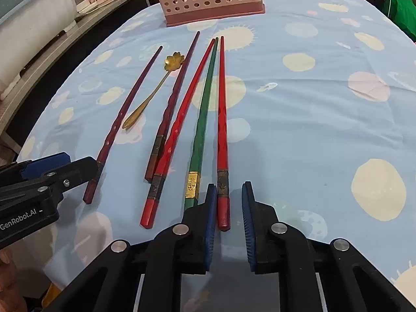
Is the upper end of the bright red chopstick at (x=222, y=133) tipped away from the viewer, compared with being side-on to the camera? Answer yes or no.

yes

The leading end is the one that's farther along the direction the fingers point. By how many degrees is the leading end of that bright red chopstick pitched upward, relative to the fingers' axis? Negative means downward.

39

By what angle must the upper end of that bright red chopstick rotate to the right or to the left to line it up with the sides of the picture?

turn it 1 degree to the right

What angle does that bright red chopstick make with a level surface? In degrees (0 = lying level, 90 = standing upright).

1 degree

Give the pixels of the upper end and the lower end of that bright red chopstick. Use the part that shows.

(x=222, y=36) and (x=223, y=230)

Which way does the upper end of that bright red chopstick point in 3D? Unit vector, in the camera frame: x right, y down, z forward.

[0.03, -0.85, 0.53]

